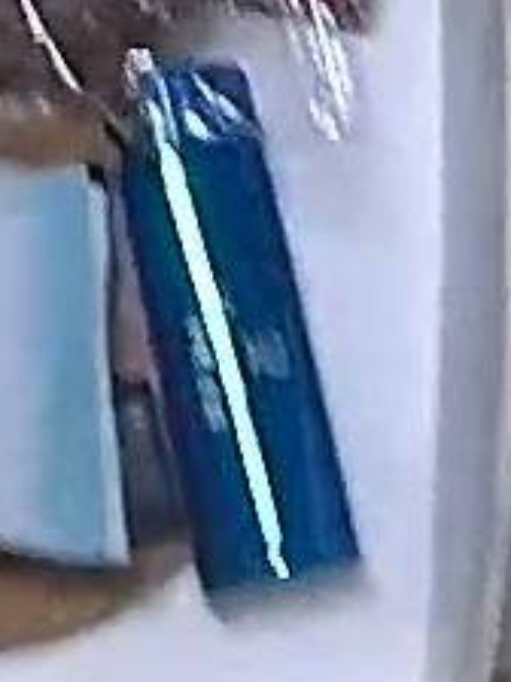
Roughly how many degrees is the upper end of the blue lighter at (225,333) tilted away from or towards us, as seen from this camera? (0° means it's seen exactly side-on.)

Away from us by 10 deg.

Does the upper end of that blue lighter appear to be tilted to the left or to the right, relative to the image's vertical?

To the left.

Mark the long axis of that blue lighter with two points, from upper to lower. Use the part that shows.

(166,67) and (282,597)

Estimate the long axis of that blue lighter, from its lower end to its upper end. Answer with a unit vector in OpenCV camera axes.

(-0.22, -0.96, 0.16)

